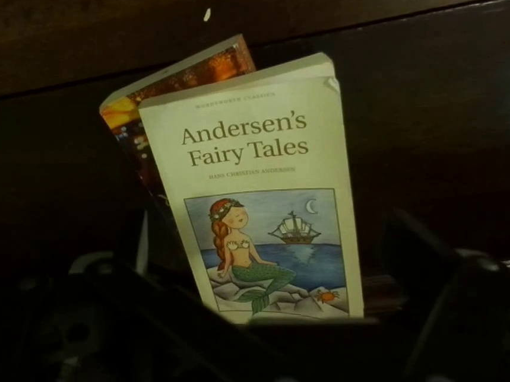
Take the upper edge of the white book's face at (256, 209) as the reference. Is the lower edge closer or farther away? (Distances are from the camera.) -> Farther away
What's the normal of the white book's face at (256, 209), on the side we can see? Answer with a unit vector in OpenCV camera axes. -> [-0.07, 0.53, -0.85]
